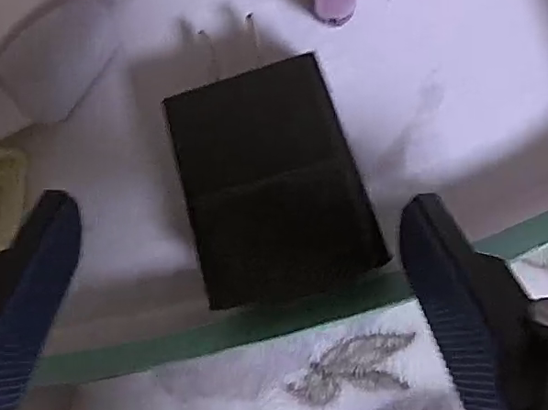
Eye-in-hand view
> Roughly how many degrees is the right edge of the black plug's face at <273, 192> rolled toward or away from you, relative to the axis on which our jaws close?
Toward me by 10 degrees
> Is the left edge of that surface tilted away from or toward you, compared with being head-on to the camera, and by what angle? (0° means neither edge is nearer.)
Away from me by 6 degrees
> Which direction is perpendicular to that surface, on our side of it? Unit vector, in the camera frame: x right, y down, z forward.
x=-0.10, y=0.04, z=-0.99
